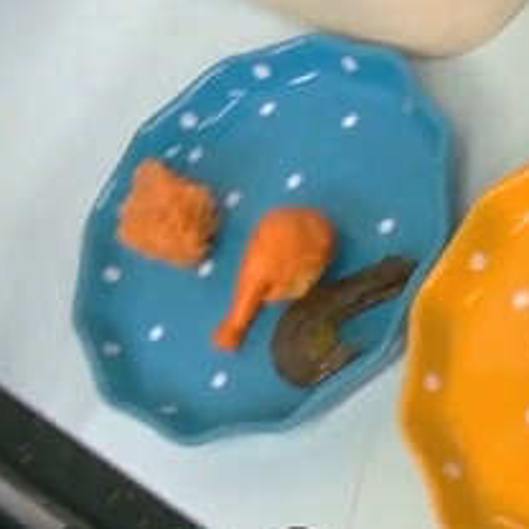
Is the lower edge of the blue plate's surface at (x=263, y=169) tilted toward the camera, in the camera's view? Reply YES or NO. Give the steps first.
Normal (right, down, forward): [-0.59, -0.42, -0.69]
Result: YES
